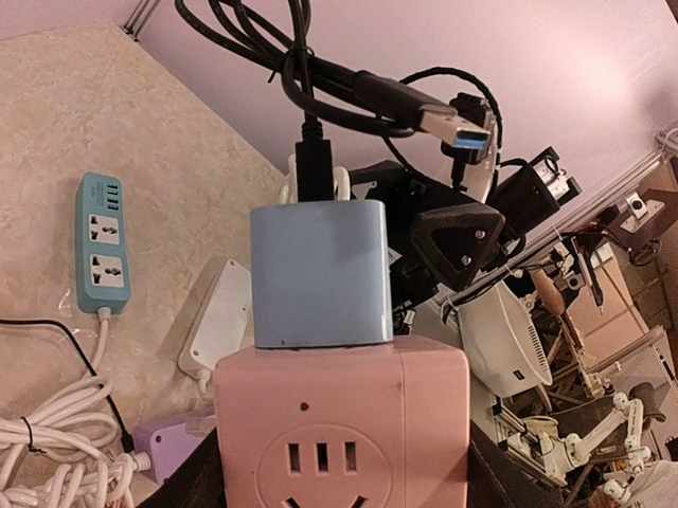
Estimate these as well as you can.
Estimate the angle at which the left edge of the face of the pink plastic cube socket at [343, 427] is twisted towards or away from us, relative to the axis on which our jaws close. 3 degrees towards
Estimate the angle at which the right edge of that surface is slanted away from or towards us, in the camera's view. 3 degrees away
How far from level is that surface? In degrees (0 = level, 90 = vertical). 55 degrees
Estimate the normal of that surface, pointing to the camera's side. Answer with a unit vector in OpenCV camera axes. (0.03, -0.17, -0.98)
